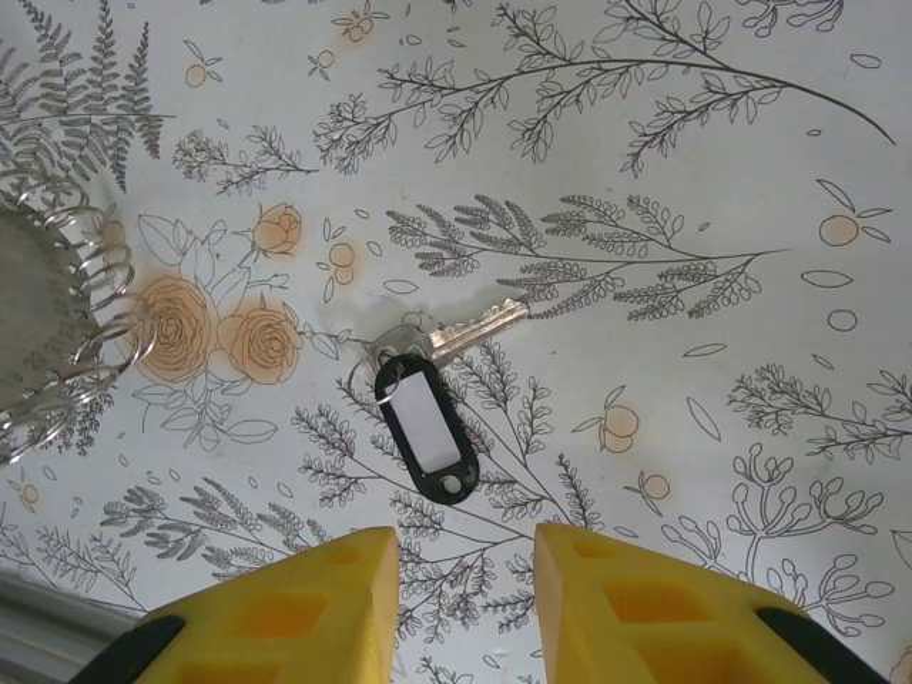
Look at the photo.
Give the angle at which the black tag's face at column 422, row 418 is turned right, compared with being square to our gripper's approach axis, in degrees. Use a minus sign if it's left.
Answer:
-17
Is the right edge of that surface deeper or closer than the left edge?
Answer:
closer
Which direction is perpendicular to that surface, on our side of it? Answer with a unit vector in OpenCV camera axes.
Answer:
(-0.27, 0.04, -0.96)
